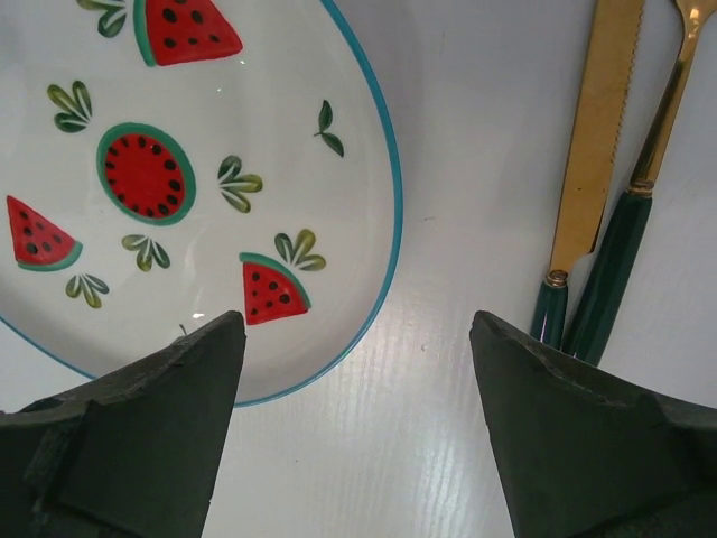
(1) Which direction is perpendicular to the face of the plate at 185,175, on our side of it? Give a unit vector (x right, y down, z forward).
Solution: (-0.15, 0.47, -0.87)
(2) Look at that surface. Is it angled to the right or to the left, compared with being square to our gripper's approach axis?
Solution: To the left
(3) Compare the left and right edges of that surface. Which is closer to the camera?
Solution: The right edge
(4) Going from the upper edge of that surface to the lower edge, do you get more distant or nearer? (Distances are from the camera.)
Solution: More distant
